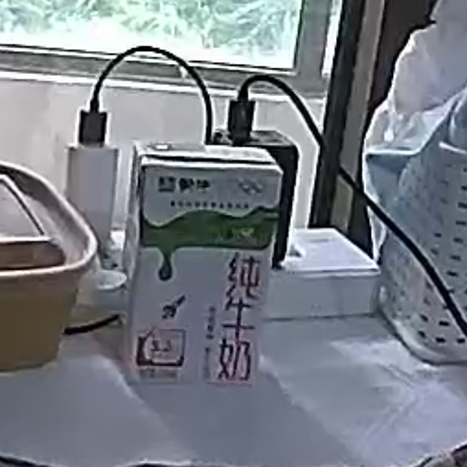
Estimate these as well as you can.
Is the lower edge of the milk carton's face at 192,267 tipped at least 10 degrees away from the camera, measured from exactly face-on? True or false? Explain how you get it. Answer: Normal (right, down, forward): (0.17, 0.31, -0.93)
Result: true
